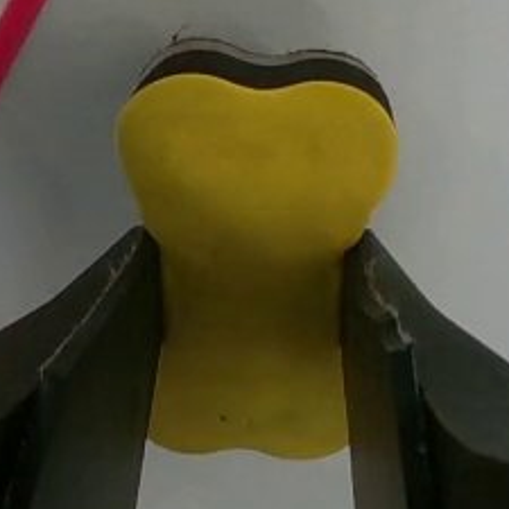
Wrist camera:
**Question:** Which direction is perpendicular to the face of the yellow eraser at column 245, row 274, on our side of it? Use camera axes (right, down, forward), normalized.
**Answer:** (-0.03, 0.54, -0.84)

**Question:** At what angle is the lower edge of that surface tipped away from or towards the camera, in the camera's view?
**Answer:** 34 degrees away.

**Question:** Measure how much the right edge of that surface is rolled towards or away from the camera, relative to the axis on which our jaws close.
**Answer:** 1 degree away.

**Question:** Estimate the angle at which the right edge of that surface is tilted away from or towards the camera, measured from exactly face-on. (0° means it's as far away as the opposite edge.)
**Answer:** 2 degrees towards.

